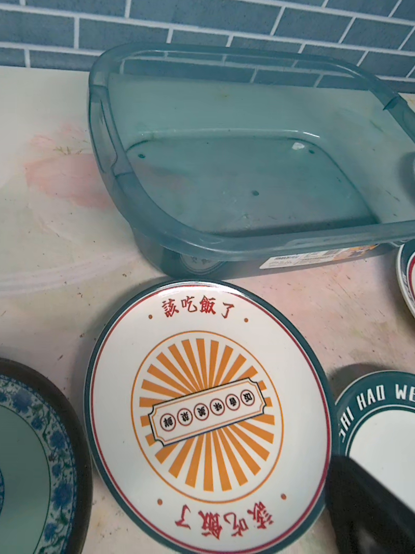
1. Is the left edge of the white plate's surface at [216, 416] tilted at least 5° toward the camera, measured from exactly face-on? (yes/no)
Yes
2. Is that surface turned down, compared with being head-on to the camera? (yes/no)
No
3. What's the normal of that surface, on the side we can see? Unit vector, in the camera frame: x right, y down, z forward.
[0.25, -0.52, -0.81]
